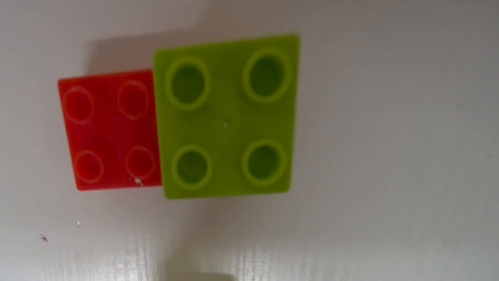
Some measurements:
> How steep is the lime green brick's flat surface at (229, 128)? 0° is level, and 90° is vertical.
4°
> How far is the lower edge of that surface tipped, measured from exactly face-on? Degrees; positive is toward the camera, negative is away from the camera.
5
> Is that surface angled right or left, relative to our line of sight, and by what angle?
9° right
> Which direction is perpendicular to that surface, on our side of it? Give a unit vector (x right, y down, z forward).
[0.22, -0.04, -0.97]
